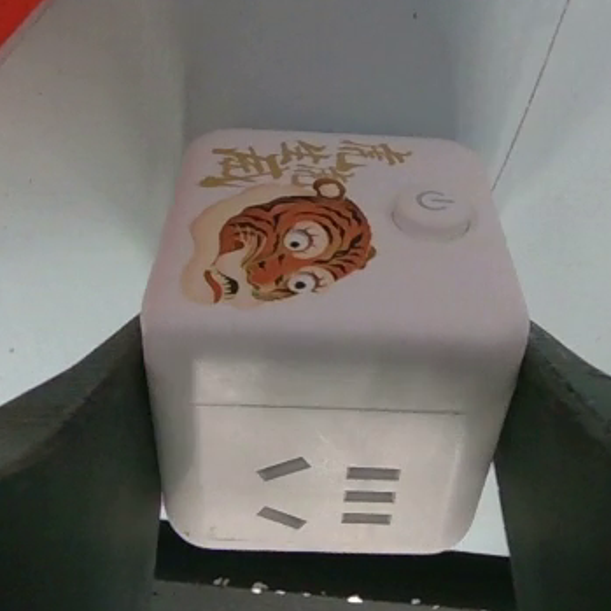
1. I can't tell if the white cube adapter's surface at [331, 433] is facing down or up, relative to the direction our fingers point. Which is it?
Up
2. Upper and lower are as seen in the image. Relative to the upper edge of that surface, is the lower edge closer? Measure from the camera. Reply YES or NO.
NO
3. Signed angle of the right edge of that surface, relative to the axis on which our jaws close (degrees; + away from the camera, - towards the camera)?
1
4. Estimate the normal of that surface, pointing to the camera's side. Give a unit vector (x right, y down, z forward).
[-0.01, 0.63, -0.78]
